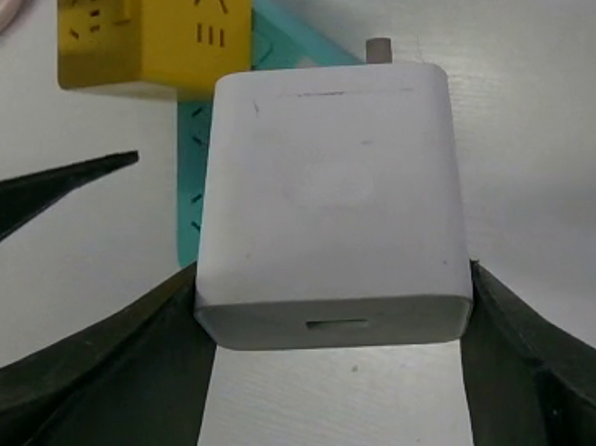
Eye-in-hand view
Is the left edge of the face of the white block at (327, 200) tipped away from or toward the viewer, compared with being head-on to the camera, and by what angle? Away by 7 degrees
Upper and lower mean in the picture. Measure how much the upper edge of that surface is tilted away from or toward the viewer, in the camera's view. Away by 25 degrees
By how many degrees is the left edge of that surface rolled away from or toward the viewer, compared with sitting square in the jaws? Away by 3 degrees
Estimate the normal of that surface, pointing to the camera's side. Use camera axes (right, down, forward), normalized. [-0.15, -0.39, -0.91]
